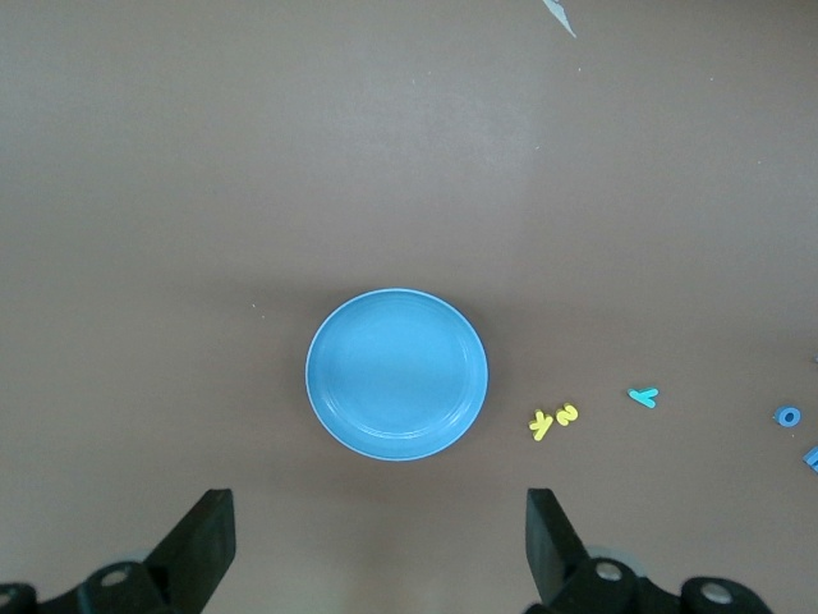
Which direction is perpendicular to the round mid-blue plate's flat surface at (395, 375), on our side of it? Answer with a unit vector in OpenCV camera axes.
(0.01, 0.19, -0.98)
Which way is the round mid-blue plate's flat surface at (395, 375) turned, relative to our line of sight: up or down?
down
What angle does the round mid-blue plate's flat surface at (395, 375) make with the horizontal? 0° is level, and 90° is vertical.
1°
